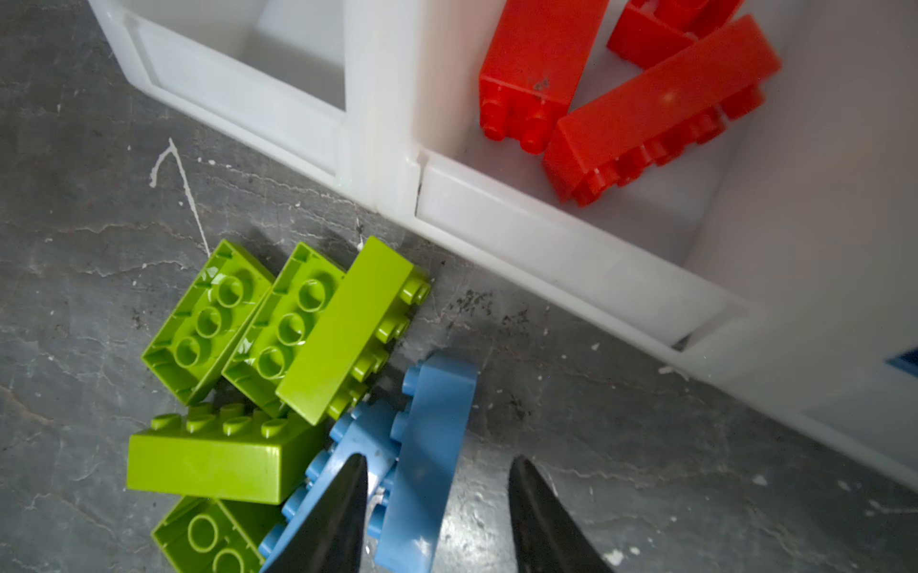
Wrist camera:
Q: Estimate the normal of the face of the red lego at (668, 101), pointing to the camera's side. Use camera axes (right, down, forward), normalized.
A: x=-0.07, y=-0.04, z=-1.00
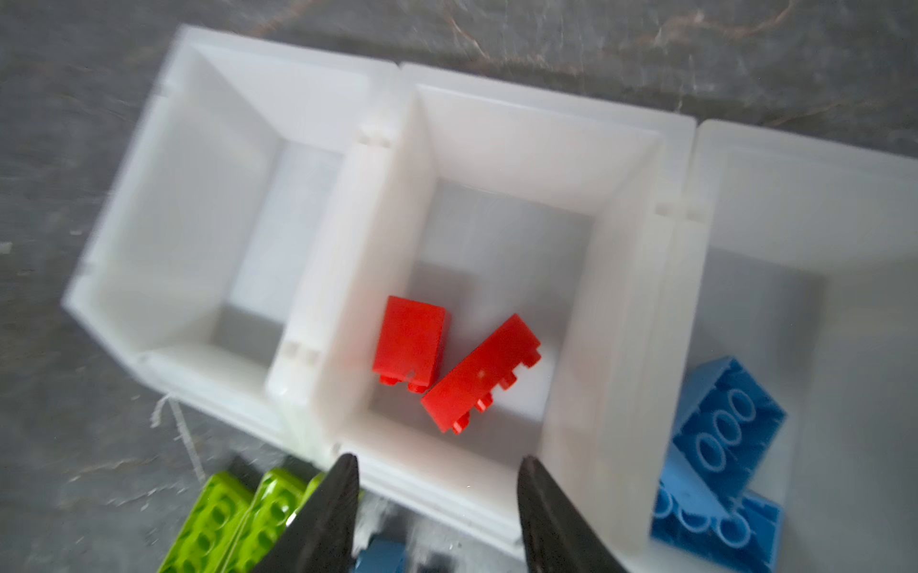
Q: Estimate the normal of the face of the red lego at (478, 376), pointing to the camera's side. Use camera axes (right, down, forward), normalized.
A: x=-0.07, y=-0.15, z=-0.99
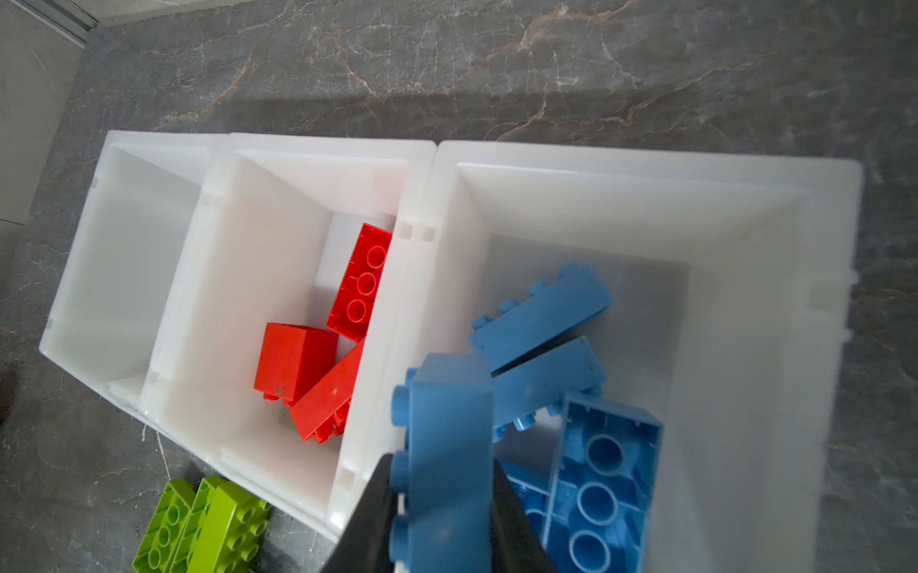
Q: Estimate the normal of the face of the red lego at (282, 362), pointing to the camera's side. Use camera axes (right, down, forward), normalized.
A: x=-0.27, y=-0.17, z=-0.95
